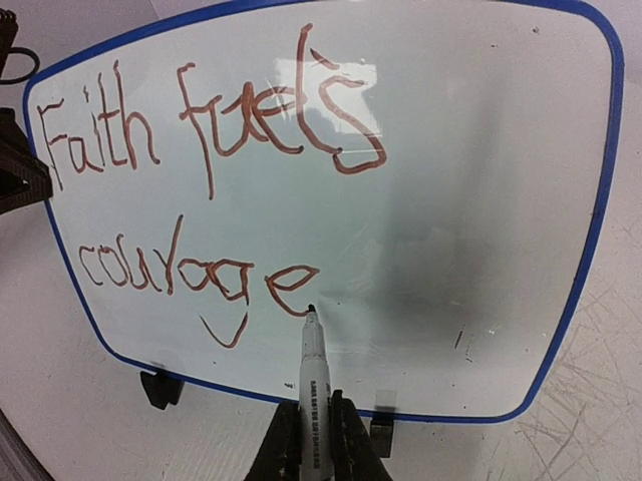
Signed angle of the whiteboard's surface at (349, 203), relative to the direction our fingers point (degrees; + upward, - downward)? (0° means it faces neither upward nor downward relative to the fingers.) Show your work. Normal (right, down, forward): [-0.22, 0.44, -0.87]
Fingers: [-0.02, -0.44, 0.90]
Result: -1
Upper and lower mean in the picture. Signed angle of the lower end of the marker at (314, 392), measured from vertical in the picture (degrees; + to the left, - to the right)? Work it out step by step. Ends: lower (315, 480); upper (313, 305)
Result: -1
